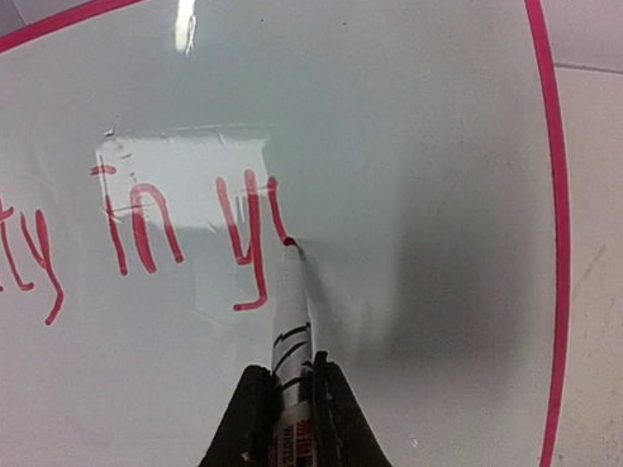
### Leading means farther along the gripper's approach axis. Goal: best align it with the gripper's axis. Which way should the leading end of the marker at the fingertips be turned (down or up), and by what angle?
turn it 12 degrees up

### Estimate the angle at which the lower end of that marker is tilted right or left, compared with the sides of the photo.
1 degree right

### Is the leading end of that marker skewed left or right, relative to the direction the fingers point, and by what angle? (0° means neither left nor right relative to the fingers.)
0 degrees

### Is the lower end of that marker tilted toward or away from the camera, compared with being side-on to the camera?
toward

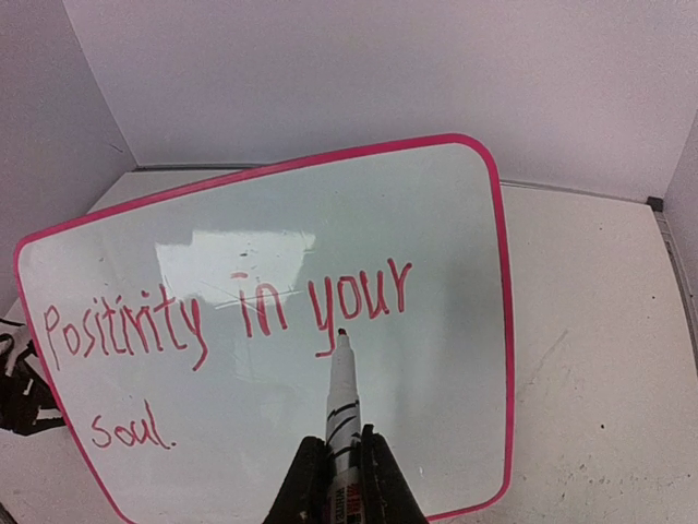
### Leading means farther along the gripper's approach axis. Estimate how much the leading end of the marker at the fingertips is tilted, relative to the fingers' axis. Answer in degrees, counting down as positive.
4

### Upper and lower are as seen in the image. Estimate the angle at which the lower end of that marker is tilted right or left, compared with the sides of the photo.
0 degrees

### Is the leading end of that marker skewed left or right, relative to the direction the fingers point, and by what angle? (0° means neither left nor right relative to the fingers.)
0 degrees

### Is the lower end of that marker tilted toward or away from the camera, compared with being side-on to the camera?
toward

